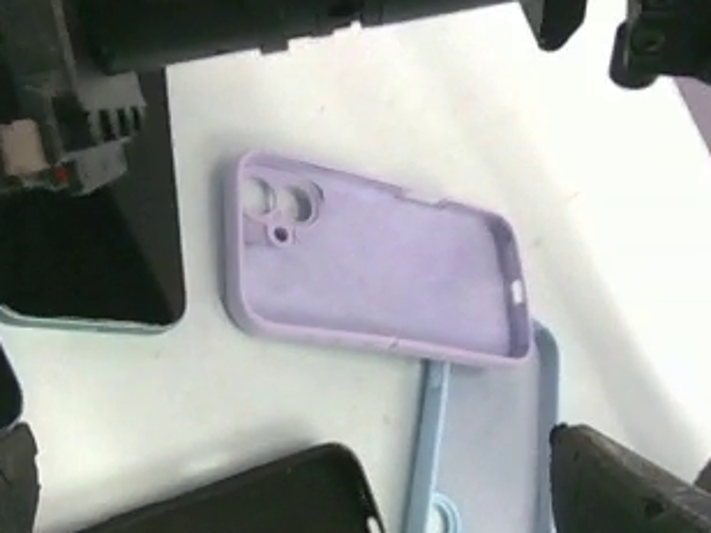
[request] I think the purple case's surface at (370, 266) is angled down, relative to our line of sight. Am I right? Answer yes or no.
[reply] no
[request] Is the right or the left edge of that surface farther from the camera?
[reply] right
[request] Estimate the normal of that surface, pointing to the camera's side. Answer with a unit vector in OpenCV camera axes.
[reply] x=0.58, y=-0.37, z=-0.72
